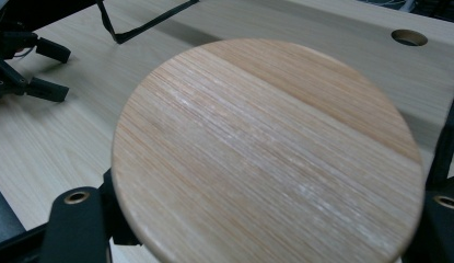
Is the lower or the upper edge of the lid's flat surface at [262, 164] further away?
Upper.
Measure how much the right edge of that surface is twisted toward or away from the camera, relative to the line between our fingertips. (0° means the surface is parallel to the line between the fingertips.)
Toward by 1 degree.
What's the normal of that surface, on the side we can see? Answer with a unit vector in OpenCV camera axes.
(0.01, -0.55, -0.83)
